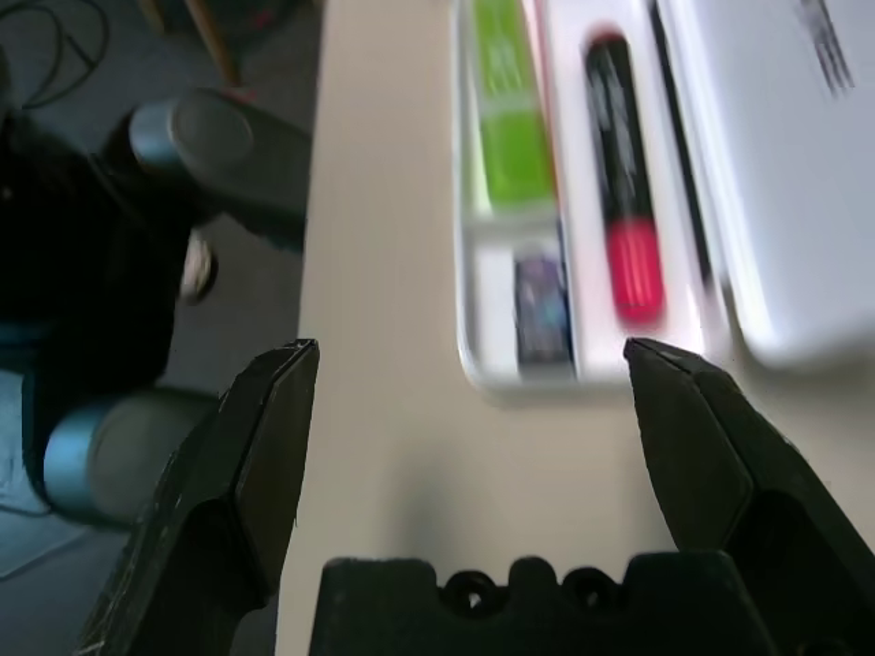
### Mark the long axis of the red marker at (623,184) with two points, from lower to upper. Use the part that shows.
(641,324) and (602,31)

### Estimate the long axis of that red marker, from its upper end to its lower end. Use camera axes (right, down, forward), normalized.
x=0.00, y=0.95, z=-0.32

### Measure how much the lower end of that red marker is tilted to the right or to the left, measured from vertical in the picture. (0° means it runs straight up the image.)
8 degrees right

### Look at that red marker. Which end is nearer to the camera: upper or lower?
lower

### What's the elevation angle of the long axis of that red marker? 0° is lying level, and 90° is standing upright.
1 degree

